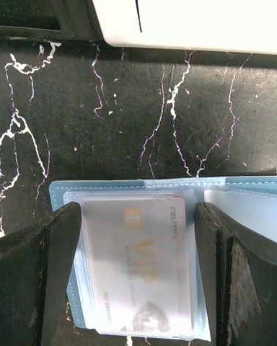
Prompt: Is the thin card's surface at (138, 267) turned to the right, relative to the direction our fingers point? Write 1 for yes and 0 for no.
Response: 0

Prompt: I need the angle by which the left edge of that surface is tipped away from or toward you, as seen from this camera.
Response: 16 degrees away from me

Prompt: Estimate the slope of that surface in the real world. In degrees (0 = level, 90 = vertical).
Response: 0 degrees

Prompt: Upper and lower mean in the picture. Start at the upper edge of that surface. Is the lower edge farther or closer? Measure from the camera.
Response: farther

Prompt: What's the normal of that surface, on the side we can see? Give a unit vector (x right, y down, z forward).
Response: x=-0.23, y=0.26, z=-0.94

